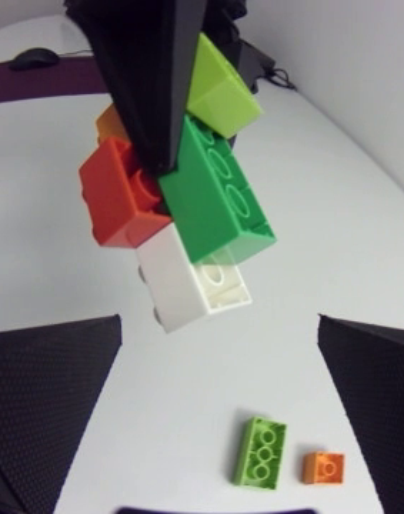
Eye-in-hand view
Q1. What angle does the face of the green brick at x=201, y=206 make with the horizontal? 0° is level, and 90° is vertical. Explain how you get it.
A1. Normal (right, down, forward): x=-0.45, y=-0.06, z=-0.89
Up: x=0.25, y=-0.61, z=-0.75
Result: 54 deg

